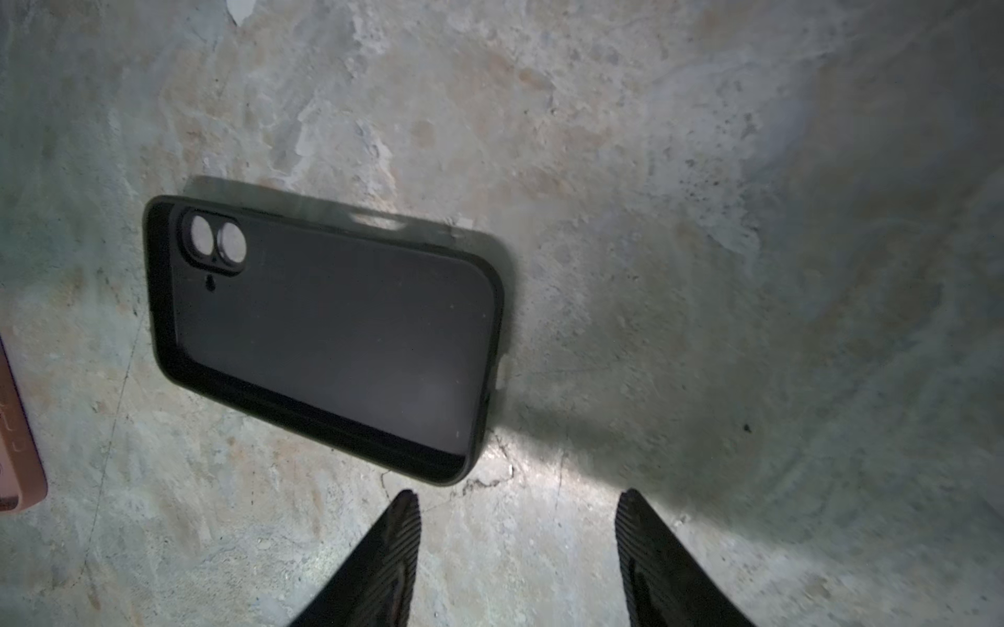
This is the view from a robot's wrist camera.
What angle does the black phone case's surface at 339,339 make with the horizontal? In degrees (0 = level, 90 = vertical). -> 1 degree
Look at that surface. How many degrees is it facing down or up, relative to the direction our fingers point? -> 19 degrees up
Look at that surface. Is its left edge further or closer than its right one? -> further
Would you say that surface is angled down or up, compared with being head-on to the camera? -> down
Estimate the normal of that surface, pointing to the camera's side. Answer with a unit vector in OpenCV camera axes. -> x=-0.31, y=0.14, z=-0.94
